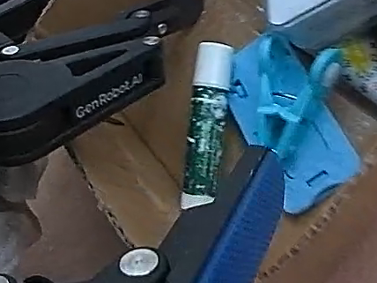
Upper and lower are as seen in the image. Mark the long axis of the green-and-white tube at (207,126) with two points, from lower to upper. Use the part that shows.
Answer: (197,211) and (220,42)
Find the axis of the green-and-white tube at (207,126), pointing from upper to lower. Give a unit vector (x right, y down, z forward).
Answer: (-0.15, 0.99, 0.00)
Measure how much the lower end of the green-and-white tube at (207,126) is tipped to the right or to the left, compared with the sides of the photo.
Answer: To the left by 8 deg.
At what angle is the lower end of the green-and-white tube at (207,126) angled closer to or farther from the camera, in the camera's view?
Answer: Closer to the camera by 2 deg.
